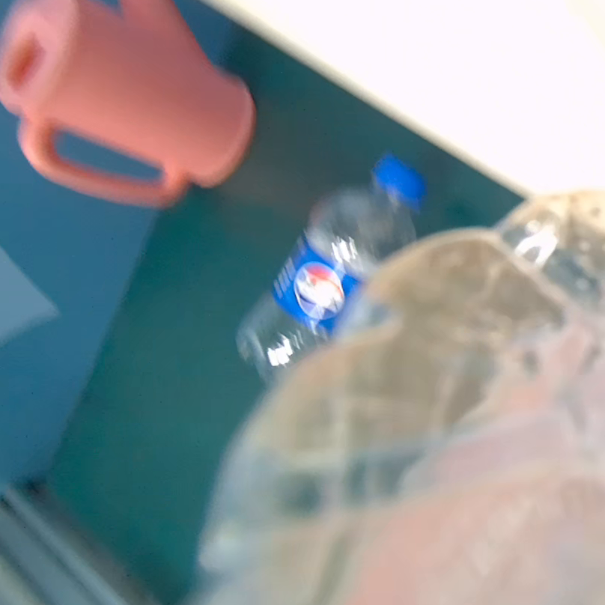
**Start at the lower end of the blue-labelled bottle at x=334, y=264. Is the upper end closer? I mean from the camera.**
yes

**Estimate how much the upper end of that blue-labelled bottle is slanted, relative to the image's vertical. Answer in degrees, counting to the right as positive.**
38

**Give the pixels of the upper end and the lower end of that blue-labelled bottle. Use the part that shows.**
x=410, y=167 and x=250, y=372

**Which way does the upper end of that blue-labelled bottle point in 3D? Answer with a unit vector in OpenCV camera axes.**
[0.53, -0.78, -0.32]

